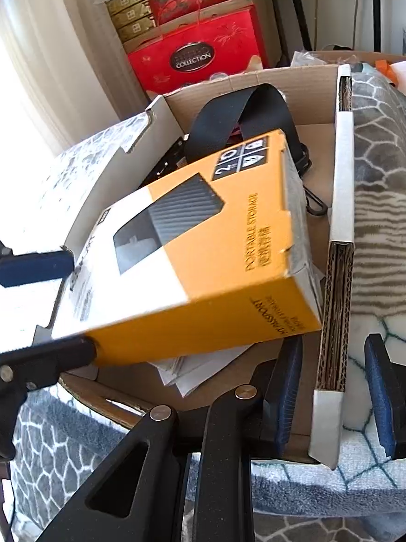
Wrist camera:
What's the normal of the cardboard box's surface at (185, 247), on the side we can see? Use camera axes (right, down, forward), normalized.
x=-0.52, y=-0.55, z=-0.65
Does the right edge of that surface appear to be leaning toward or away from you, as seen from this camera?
Toward me.
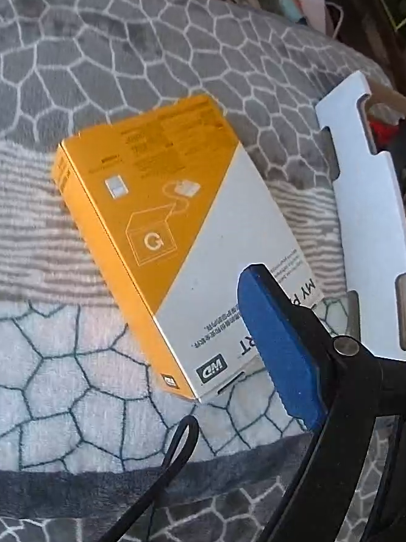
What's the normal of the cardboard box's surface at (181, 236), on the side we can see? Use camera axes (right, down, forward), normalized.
x=0.49, y=-0.18, z=-0.86
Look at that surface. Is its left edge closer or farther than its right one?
Closer.
